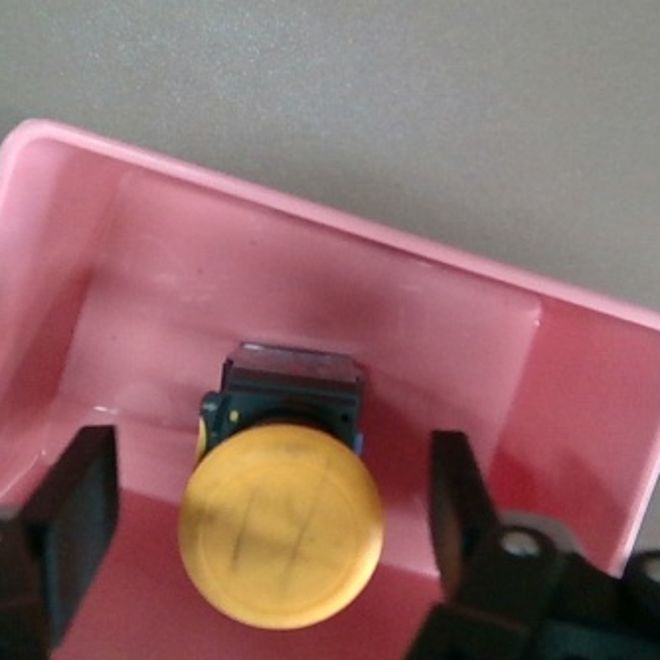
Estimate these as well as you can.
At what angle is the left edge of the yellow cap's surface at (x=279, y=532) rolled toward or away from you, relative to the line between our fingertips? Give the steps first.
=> Normal (right, down, forward): x=0.03, y=0.15, z=-0.99
Line between the fingertips: x=1.00, y=-0.01, z=0.01
Result: Toward by 1 degree.
